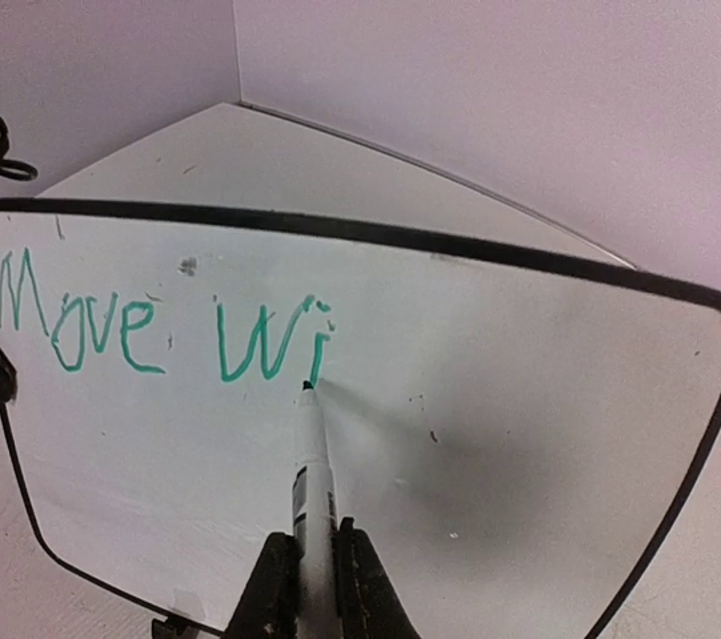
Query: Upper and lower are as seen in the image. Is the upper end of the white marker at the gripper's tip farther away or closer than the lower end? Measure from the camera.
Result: Farther away.
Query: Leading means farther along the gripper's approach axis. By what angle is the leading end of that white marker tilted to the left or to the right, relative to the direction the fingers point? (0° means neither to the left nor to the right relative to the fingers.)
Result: 1 deg to the left.
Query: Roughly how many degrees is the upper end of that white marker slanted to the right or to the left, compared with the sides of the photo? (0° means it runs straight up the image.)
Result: 2 deg to the left.
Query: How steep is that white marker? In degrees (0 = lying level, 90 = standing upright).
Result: 22 deg.
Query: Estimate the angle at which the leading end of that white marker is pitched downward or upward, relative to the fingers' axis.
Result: 1 deg downward.
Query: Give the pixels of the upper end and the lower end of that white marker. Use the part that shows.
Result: column 311, row 382 and column 318, row 638
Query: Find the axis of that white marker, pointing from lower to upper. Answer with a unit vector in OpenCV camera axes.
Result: [-0.11, -0.42, 0.90]
